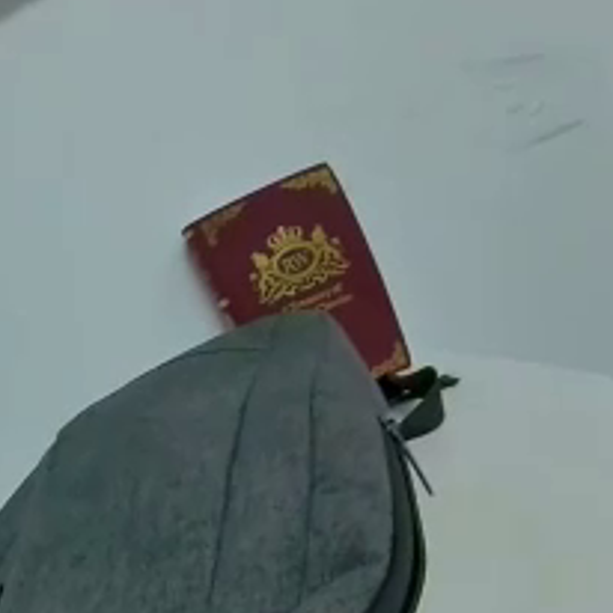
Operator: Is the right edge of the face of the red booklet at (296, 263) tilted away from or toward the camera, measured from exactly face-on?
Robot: away from the camera
